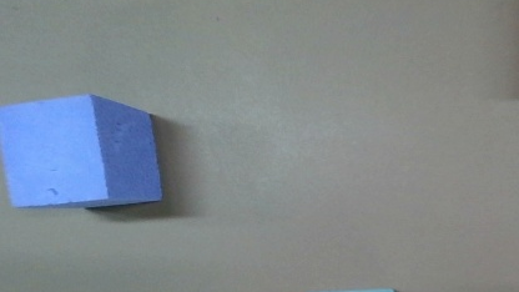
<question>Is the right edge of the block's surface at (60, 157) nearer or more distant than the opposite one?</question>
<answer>nearer</answer>
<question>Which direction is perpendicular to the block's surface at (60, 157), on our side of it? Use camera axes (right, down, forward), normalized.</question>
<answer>[-0.35, -0.12, -0.93]</answer>
